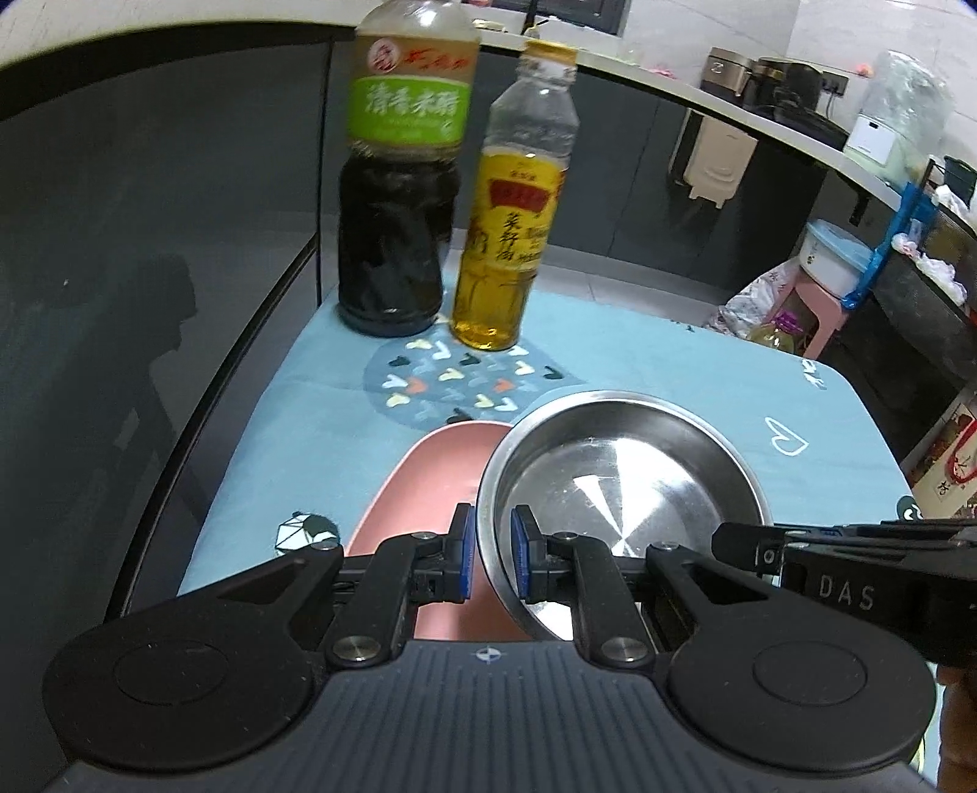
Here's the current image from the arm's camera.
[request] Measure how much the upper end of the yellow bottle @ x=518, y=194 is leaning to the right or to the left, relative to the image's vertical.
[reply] To the right by 14°.
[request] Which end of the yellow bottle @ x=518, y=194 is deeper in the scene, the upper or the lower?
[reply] The lower end.
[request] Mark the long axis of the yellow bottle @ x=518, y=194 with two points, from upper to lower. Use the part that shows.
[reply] x=557, y=42 and x=479, y=349
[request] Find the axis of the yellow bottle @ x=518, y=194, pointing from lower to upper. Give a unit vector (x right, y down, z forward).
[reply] [0.20, -0.75, -0.63]
